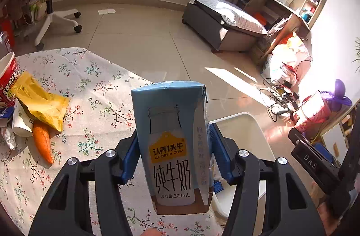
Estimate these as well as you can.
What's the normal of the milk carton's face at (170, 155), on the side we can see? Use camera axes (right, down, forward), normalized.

[0.01, -0.07, -1.00]

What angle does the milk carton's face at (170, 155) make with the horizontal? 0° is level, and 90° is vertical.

30 deg.

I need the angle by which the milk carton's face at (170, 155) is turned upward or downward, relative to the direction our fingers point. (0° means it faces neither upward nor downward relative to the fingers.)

Up by 30 deg.

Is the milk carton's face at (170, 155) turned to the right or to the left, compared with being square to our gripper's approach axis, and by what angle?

Left by 1 deg.

